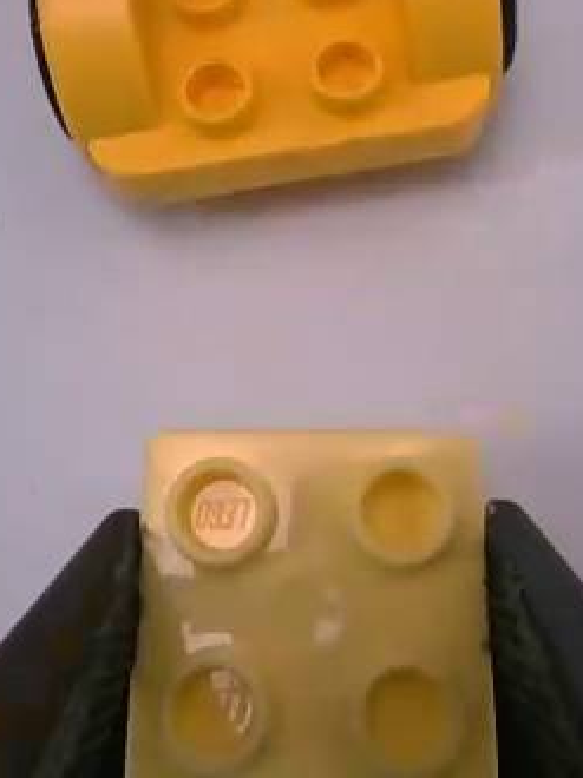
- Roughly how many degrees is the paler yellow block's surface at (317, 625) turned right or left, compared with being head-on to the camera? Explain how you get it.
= Normal (right, down, forward): [-0.02, -0.03, -1.00]
Result: 0°
